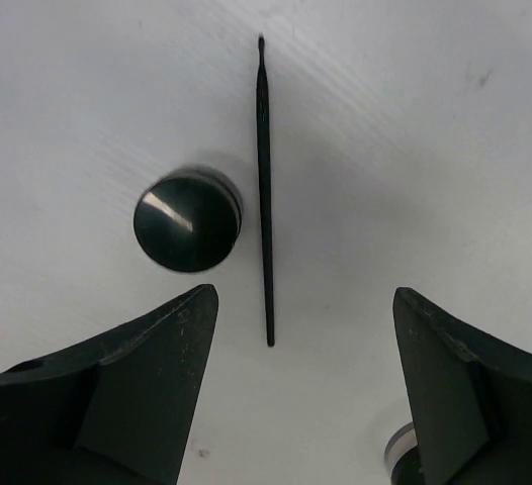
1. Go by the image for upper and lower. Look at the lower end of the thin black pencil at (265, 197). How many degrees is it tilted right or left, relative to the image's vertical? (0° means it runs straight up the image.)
2° right.
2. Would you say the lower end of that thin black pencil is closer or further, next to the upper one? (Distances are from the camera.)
Further.
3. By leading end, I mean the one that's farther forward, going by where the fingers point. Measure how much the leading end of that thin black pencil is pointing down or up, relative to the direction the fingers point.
59° up.
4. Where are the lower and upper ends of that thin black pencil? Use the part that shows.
(270, 346) and (260, 34)
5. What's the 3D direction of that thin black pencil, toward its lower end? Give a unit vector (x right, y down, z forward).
[0.03, 0.95, 0.32]
